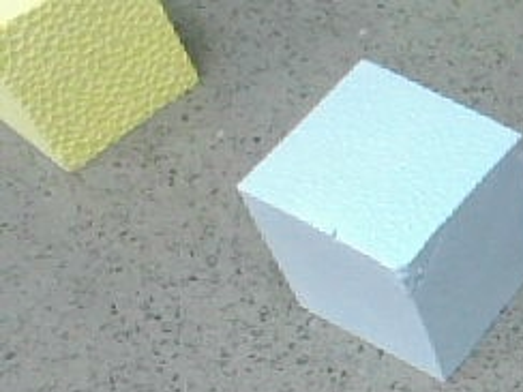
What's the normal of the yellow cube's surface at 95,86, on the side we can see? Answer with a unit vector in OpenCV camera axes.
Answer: x=0.60, y=0.46, z=-0.65
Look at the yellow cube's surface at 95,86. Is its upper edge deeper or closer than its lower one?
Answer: Closer.
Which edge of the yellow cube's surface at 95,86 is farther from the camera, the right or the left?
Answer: Right.
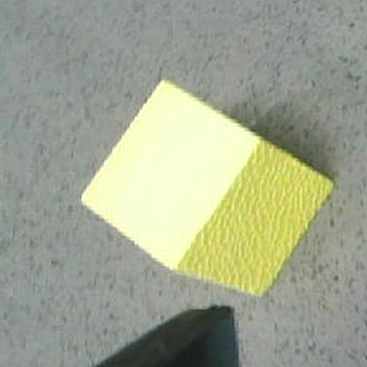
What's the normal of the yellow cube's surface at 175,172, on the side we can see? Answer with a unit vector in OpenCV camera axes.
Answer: x=-0.61, y=-0.31, z=-0.73
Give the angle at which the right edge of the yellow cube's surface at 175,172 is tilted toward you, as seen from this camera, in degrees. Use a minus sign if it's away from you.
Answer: 40
